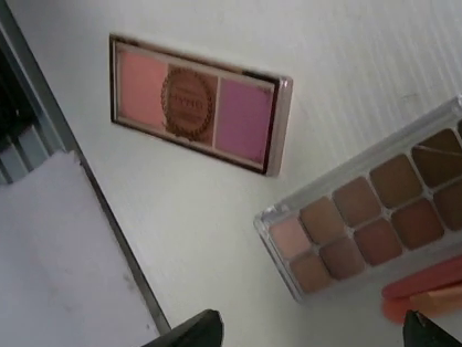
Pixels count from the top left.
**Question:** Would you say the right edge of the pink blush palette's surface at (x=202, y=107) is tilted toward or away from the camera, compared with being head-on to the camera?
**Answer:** toward

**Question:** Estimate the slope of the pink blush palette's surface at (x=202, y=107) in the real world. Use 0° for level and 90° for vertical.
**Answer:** 1°

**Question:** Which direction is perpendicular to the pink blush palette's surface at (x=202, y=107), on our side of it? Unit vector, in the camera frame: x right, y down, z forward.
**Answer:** (-0.60, 0.16, -0.78)

